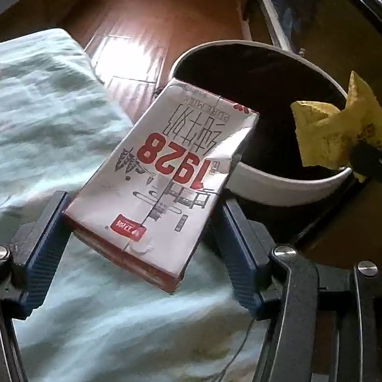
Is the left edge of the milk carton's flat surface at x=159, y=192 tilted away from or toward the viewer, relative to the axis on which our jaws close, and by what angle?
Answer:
away by 2°
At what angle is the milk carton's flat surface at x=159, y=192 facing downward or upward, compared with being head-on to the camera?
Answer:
up by 26°
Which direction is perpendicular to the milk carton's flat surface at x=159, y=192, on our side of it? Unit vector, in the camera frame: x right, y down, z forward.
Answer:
[0.12, -0.44, -0.89]
